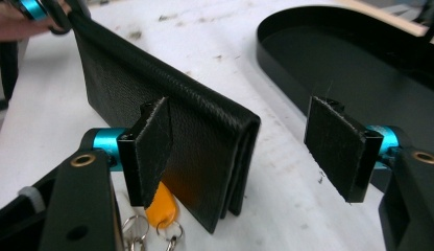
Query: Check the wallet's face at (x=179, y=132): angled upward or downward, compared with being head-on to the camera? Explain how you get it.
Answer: Normal (right, down, forward): x=-0.66, y=0.34, z=-0.67
Result: down
